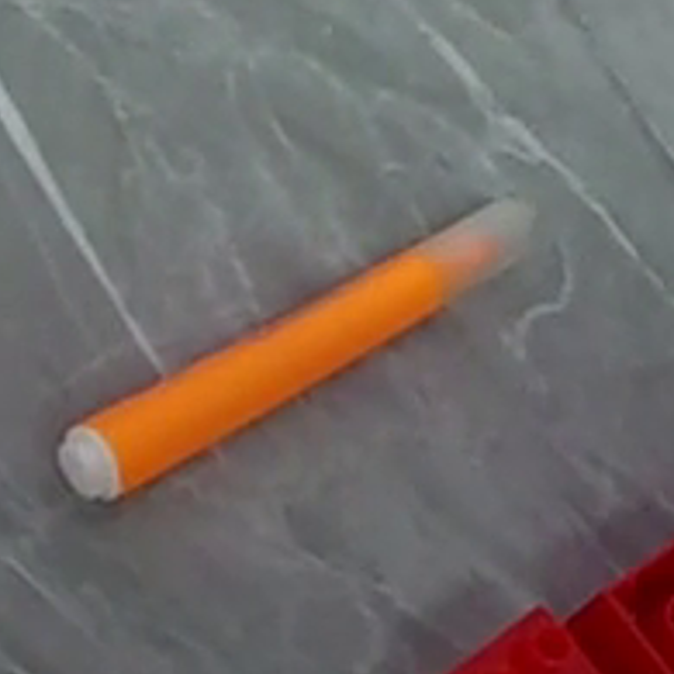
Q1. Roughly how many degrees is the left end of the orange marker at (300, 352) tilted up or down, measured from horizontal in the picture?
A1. down by 29°

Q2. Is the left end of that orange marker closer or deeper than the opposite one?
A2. closer

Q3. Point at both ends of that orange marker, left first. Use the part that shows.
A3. (66, 480) and (535, 217)

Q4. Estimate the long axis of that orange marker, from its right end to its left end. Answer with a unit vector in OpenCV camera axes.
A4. x=-0.70, y=0.40, z=-0.60

